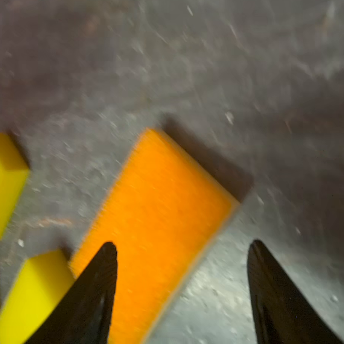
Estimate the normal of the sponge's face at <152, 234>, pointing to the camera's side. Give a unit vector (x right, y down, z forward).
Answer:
[-0.55, 0.04, -0.83]
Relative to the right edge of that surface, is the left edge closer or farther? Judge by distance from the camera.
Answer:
farther
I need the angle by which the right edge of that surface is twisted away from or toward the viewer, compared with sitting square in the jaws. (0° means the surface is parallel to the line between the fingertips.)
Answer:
toward the viewer by 33 degrees
